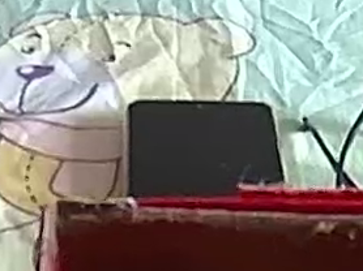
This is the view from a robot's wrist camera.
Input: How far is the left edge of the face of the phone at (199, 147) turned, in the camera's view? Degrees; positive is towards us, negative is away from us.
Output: 4
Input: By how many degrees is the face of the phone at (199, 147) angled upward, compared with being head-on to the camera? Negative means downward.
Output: 56
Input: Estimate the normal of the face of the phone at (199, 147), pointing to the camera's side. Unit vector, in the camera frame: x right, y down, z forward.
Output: [0.02, -0.84, -0.55]
